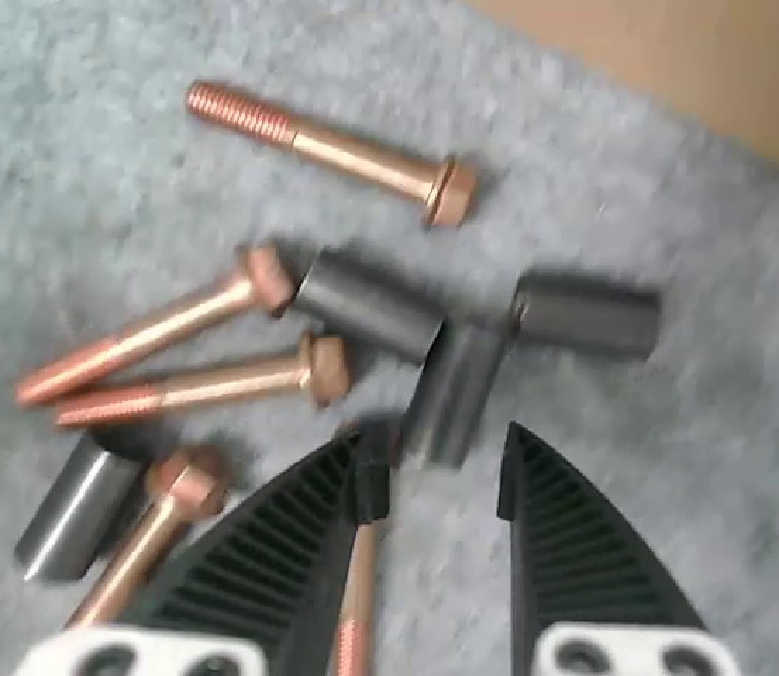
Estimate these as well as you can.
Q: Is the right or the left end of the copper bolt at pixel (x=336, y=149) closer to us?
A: the right end
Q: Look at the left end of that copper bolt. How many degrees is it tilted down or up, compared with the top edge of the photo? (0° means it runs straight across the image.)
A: up by 21 deg
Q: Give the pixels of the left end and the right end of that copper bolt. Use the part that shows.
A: (x=187, y=92) and (x=470, y=200)
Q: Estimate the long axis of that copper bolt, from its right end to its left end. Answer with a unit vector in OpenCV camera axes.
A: (-0.92, -0.37, 0.14)
